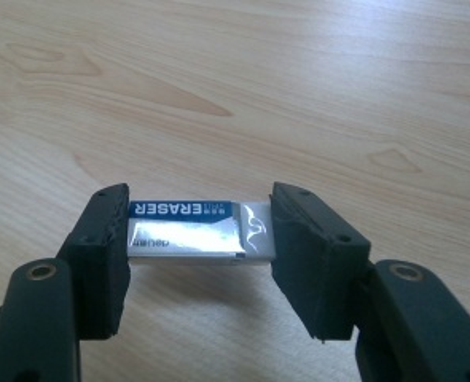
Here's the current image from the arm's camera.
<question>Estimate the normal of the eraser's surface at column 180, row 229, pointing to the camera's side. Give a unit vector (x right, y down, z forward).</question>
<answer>(0.12, -0.40, -0.91)</answer>
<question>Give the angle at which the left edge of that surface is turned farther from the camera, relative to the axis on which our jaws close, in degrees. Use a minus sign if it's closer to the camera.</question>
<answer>3</answer>
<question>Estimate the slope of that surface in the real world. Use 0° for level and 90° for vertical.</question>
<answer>4 degrees</answer>
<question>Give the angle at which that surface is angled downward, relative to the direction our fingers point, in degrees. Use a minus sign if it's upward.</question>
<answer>-41</answer>
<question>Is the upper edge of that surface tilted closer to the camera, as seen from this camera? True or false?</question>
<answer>False</answer>
